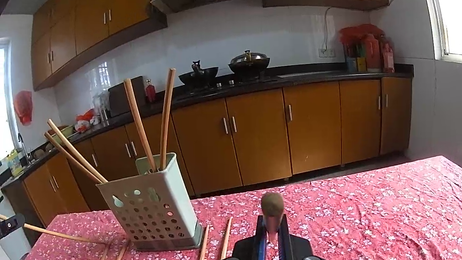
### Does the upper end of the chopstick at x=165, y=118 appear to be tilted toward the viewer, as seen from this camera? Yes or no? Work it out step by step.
Ends: upper x=172, y=68; lower x=162, y=170
Axis, lower to upper (right, down, forward): (0.22, -0.88, -0.41)
Result: Yes

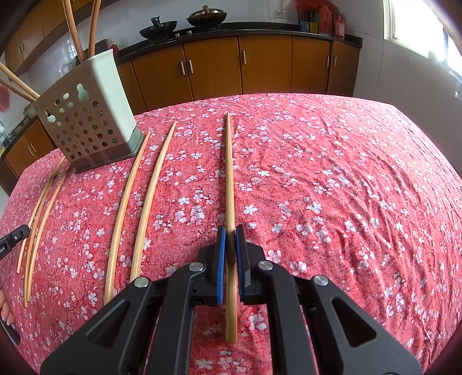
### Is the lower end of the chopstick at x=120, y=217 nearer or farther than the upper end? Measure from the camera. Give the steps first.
Ends: lower x=108, y=305; upper x=149, y=131
Axis, upper to lower (right, down, forward): (0.12, 0.75, -0.65)
Result: Nearer

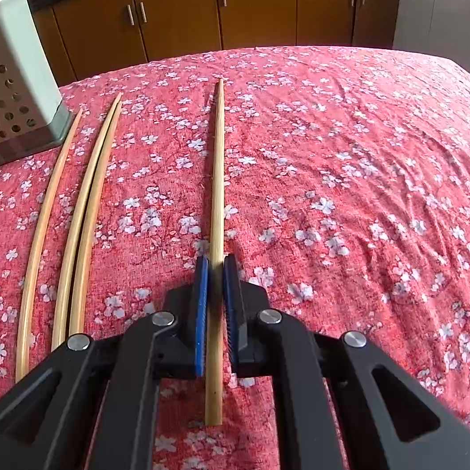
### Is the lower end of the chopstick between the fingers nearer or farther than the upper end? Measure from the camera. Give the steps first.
Ends: lower x=212, y=425; upper x=220, y=78
Axis, upper to lower (right, down, forward): (0.02, 0.84, -0.54)
Result: Nearer

